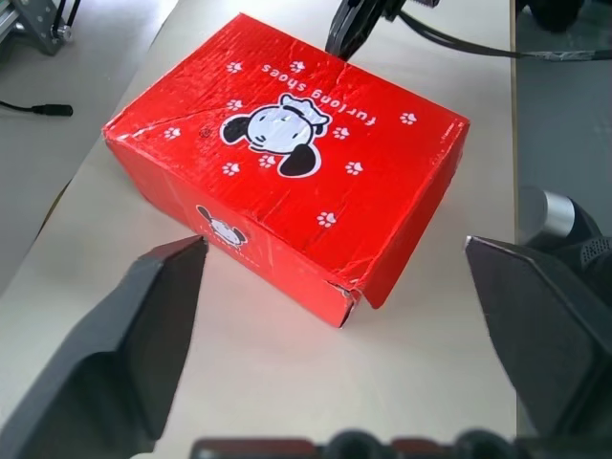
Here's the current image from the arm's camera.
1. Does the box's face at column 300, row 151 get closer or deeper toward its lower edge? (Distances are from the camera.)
Closer
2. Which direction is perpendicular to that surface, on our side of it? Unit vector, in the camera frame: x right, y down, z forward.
[-0.01, -0.44, -0.90]
